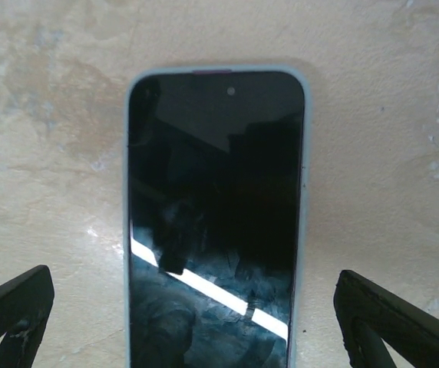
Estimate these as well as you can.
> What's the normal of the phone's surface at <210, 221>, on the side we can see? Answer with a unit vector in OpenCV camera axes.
[-0.11, 0.13, -0.98]
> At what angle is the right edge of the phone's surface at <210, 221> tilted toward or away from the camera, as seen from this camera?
toward by 8 deg
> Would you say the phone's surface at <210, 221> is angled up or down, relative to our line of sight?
down
